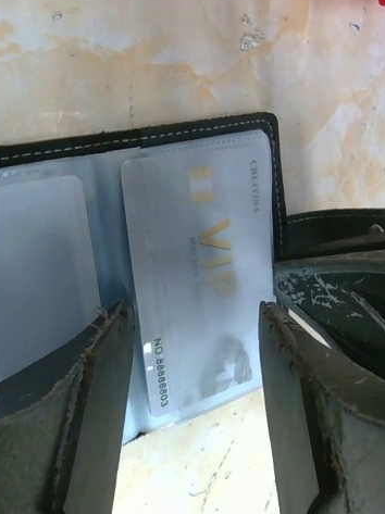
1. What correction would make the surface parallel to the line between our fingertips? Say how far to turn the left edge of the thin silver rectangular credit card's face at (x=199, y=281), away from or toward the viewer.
turn it 34° away from the viewer
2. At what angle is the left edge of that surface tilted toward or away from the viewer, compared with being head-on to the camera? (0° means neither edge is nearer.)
36° toward the viewer
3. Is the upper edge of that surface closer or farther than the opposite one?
closer
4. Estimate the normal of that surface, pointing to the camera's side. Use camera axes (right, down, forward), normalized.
[0.55, 0.19, -0.81]
